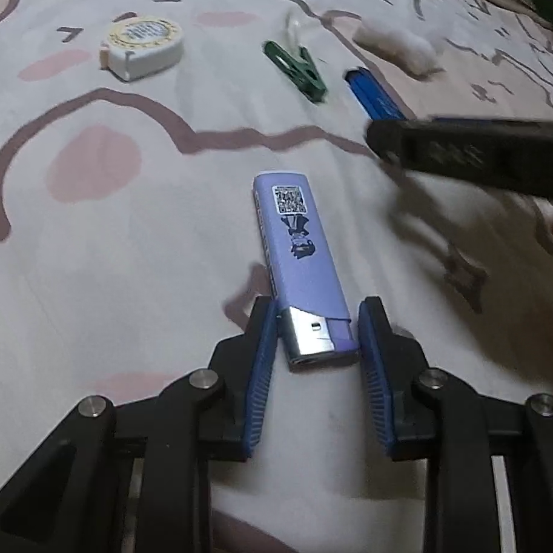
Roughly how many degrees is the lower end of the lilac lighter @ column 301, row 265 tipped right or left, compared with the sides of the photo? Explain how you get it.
Ends: lower column 326, row 361; upper column 278, row 169
Result: 14° right.
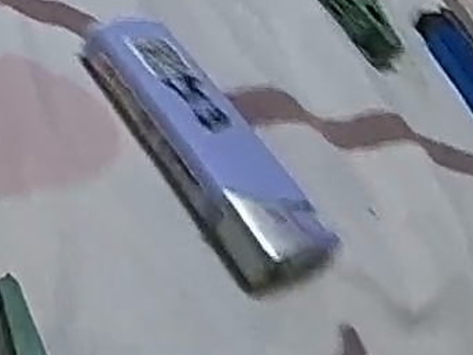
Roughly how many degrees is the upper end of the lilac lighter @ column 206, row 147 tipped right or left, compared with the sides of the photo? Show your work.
Ends: upper column 107, row 19; lower column 300, row 278
Result: 37° left.
